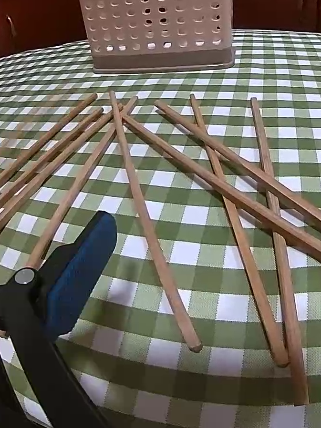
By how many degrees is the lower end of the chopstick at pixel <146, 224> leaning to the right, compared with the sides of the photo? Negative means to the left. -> 18
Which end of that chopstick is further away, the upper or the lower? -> upper
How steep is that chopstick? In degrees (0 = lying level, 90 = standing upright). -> 2 degrees
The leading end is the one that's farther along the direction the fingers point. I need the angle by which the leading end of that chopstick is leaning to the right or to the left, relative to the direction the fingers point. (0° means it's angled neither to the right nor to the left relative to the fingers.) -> left by 28 degrees
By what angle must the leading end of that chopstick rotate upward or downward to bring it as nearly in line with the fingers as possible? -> turn it down by 24 degrees
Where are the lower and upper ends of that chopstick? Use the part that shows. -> <197, 351> and <111, 90>
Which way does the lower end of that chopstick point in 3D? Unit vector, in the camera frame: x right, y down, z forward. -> x=0.27, y=0.75, z=-0.61
